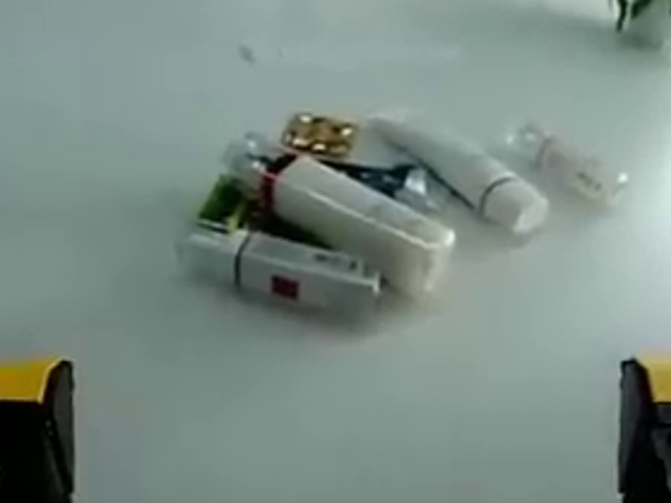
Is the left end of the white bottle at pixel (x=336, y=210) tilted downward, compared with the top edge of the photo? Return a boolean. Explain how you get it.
Ends: left (x=228, y=150); right (x=445, y=268)
Result: false
